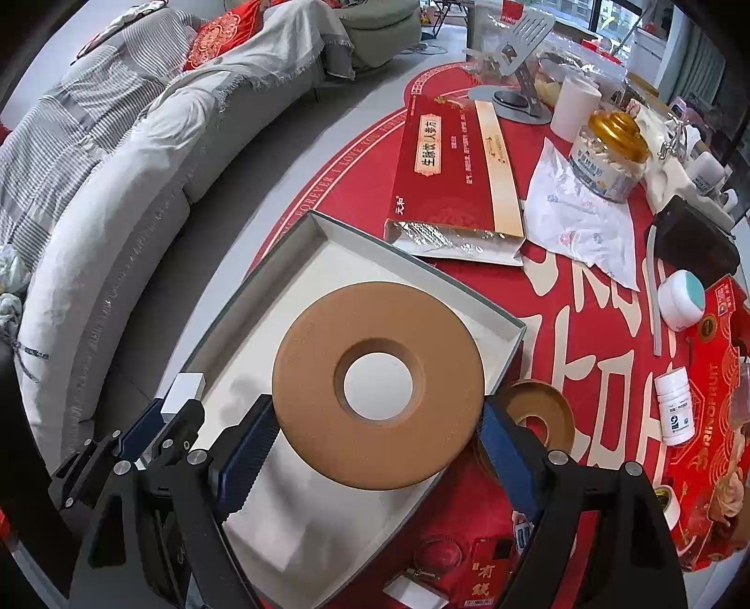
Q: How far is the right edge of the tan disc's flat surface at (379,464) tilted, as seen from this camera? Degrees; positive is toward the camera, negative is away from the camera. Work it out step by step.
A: Normal (right, down, forward): [0.01, -0.39, -0.92]
Result: -1
